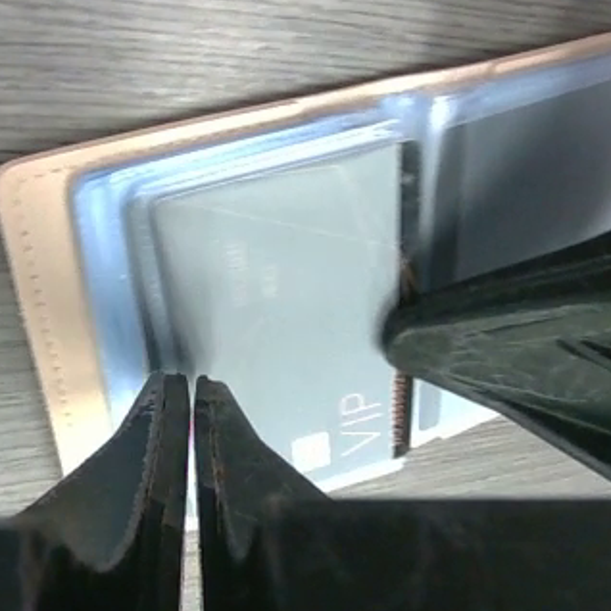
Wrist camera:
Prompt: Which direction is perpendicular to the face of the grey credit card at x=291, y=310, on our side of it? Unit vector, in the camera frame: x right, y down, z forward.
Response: x=0.47, y=0.46, z=-0.76

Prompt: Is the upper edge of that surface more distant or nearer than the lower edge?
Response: nearer

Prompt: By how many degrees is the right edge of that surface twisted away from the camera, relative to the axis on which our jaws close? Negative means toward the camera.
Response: 21

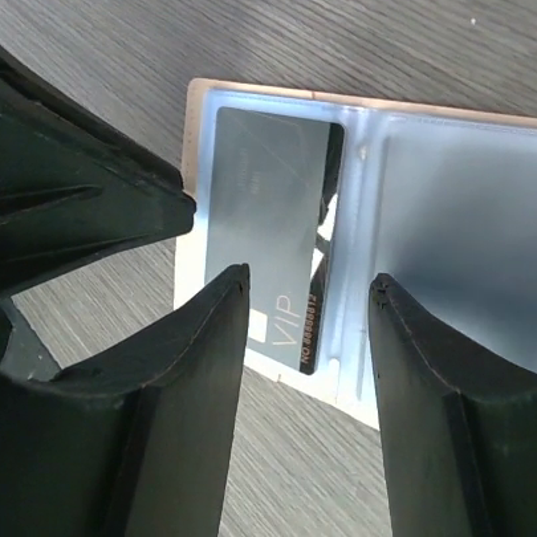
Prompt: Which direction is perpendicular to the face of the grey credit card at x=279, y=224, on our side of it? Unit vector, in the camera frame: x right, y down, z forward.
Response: x=-0.66, y=0.17, z=-0.73

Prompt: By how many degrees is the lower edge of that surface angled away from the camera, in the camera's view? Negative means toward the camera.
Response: 8

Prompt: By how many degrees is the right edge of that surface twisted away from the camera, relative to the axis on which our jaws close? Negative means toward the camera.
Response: -36

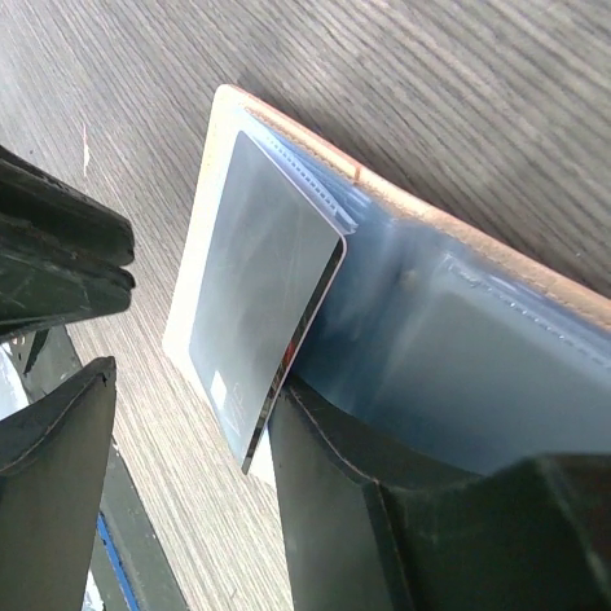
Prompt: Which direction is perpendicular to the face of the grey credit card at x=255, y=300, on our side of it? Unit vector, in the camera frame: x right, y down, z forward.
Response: x=-0.82, y=0.07, z=-0.56

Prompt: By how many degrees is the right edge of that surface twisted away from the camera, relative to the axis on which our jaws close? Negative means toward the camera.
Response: -67

